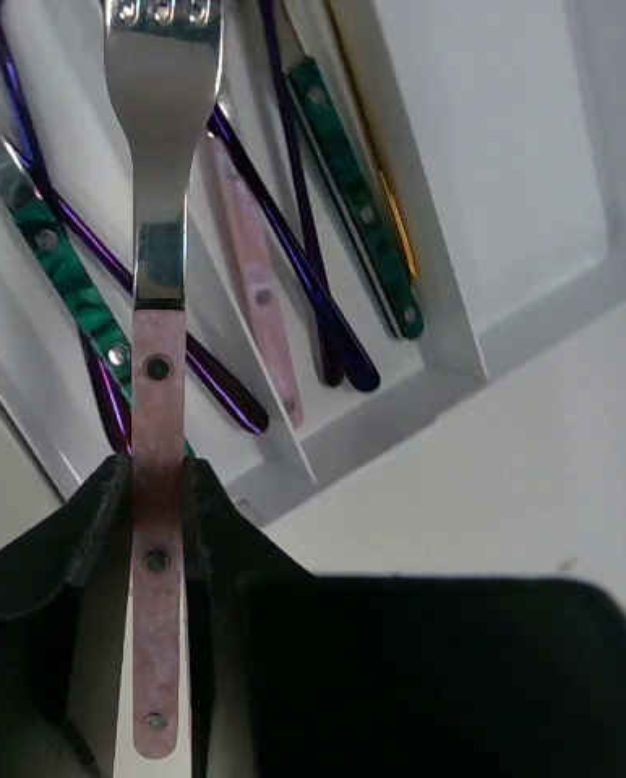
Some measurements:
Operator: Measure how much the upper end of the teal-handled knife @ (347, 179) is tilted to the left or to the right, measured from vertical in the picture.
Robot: 24° left
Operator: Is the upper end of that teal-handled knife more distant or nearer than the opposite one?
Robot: nearer
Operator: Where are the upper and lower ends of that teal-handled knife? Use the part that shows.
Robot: (271, 6) and (416, 337)
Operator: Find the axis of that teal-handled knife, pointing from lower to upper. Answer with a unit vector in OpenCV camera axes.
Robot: [-0.41, -0.76, -0.51]
